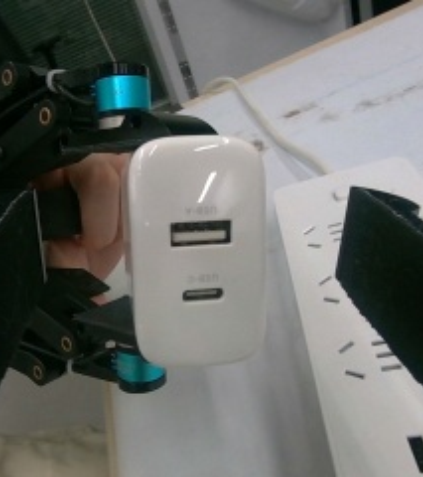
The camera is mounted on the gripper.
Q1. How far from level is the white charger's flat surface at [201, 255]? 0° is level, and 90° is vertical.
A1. 64 degrees

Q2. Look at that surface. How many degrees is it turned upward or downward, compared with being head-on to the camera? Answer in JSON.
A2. {"direction": "down", "degrees": 10}

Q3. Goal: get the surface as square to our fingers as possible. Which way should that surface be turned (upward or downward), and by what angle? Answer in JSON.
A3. {"turn": "down", "degrees": 11}

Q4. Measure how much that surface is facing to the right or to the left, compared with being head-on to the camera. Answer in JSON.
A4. {"direction": "right", "degrees": 8}

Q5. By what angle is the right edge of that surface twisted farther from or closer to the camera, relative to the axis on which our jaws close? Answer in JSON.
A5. {"direction": "farther", "degrees": 2}

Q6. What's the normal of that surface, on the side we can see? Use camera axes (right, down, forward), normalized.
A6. x=0.16, y=0.13, z=-0.98

